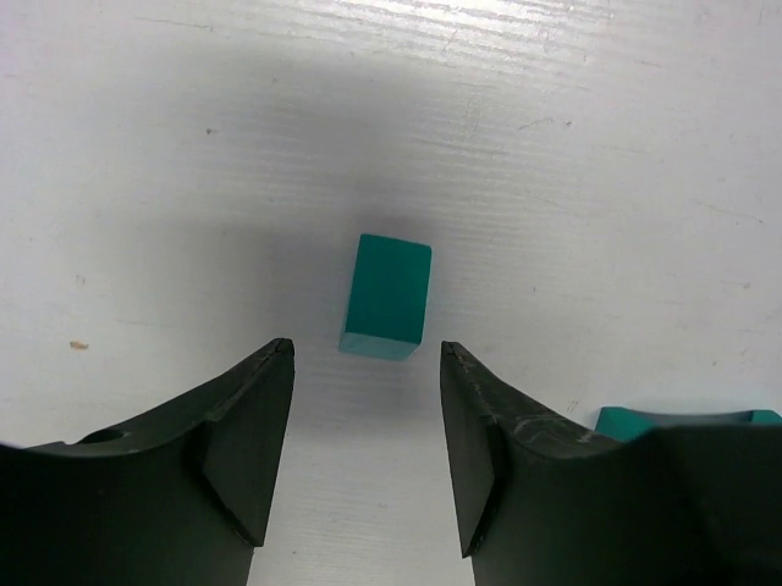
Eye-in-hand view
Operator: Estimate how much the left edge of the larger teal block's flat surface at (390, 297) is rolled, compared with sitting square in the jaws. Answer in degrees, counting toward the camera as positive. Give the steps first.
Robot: Normal (right, down, forward): x=0.11, y=-0.25, z=-0.96
Line between the fingertips: x=1.00, y=0.00, z=0.01
Result: 6
